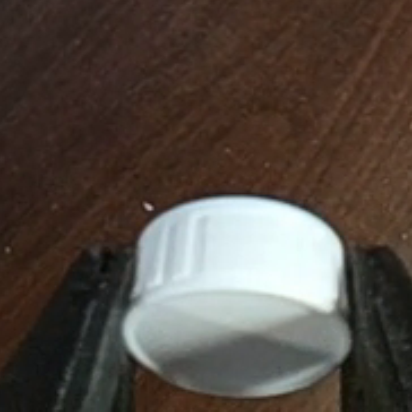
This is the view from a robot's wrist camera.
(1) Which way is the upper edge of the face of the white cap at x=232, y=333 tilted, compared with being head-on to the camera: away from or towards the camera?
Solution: Towards.
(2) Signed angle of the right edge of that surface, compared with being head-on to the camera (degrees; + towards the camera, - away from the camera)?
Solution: 8
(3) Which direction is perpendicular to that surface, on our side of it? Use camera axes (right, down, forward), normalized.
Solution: [-0.10, 0.74, -0.66]
